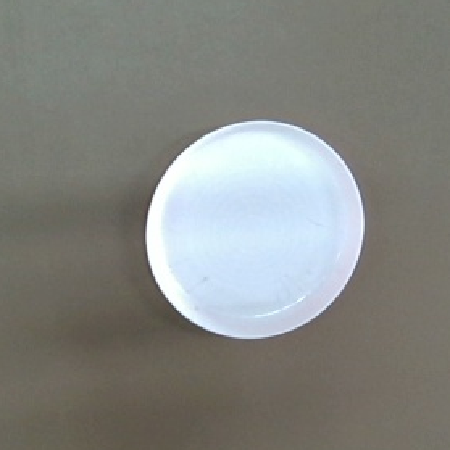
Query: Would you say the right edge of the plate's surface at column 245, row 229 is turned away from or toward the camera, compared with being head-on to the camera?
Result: away
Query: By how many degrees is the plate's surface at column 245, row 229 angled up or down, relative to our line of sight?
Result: 12° down
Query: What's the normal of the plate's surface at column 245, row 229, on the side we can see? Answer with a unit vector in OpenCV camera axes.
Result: [0.15, 0.20, -0.97]
